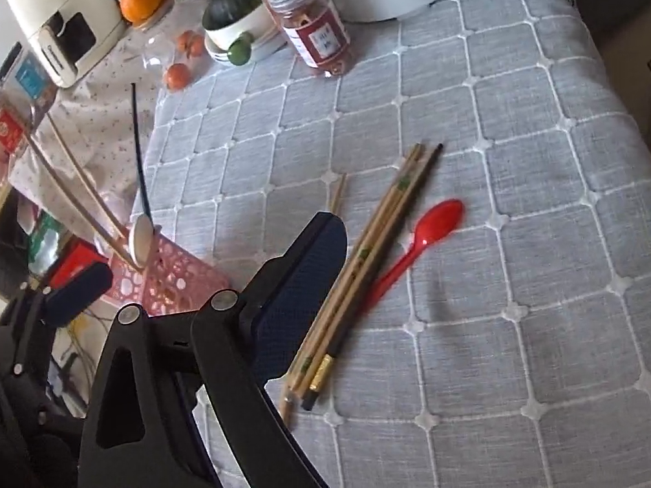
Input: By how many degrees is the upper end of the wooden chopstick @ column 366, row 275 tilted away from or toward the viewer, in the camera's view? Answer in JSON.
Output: {"direction": "away", "degrees": 4}
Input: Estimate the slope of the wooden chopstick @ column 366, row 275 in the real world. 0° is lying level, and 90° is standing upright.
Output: 2 degrees
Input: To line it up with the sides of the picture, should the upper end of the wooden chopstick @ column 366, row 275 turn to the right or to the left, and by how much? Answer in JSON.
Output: {"turn": "left", "degrees": 27}
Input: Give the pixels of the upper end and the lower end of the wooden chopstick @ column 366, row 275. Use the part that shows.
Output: column 438, row 142 and column 301, row 407
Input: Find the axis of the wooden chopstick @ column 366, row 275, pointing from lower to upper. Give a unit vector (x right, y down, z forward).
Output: x=0.51, y=-0.86, z=0.08
